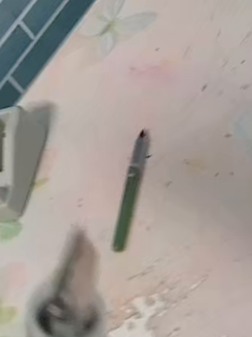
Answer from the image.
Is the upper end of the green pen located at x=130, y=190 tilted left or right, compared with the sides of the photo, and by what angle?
12° right
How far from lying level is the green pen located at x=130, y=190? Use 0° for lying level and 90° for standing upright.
1°
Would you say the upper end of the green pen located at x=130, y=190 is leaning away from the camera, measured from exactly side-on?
yep
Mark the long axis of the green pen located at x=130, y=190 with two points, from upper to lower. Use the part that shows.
x=144, y=129 and x=117, y=252
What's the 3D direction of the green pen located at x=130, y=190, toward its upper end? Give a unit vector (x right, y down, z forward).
(0.22, -0.87, 0.44)
